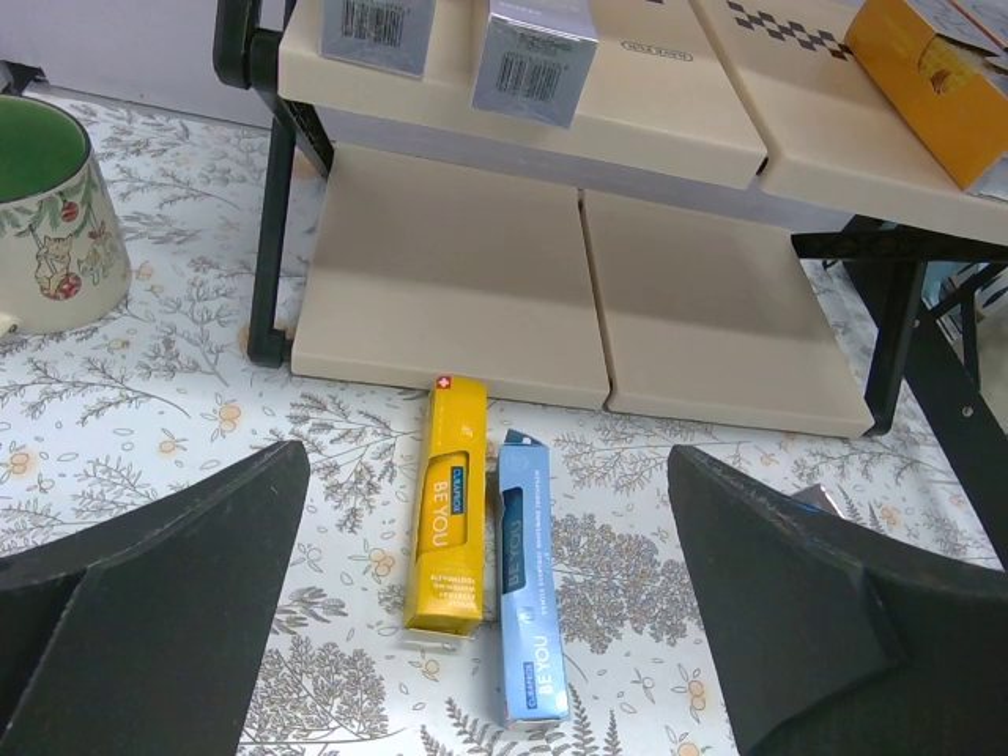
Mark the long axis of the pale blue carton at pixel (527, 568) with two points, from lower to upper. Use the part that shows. (537, 725) and (517, 430)
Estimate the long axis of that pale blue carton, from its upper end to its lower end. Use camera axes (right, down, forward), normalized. (0.05, 0.80, -0.59)
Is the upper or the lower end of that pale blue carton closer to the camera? Lower
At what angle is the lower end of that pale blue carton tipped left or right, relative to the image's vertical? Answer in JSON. {"direction": "right", "degrees": 4}
